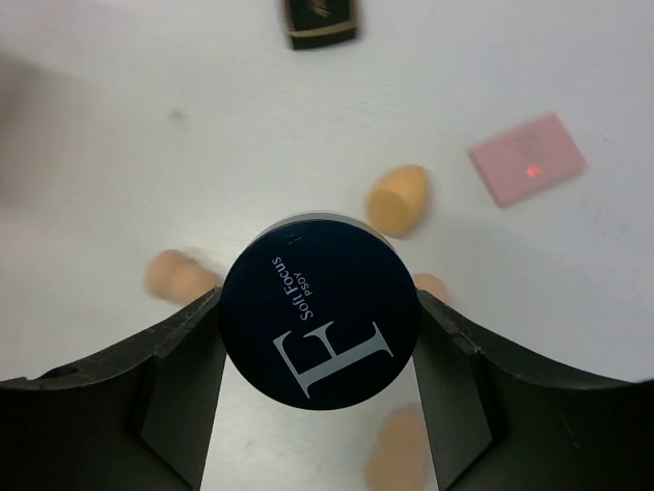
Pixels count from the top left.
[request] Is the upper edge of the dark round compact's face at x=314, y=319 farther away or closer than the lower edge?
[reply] closer
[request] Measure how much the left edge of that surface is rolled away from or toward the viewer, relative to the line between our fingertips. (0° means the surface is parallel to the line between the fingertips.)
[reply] 1° away
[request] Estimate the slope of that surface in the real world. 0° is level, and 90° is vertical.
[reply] 21°
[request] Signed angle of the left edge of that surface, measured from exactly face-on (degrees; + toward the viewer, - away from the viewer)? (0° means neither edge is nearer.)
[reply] -3
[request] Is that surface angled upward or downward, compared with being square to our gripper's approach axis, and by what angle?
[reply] 40° up
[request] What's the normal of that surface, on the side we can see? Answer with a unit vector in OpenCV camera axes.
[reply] x=-0.01, y=0.17, z=-0.99
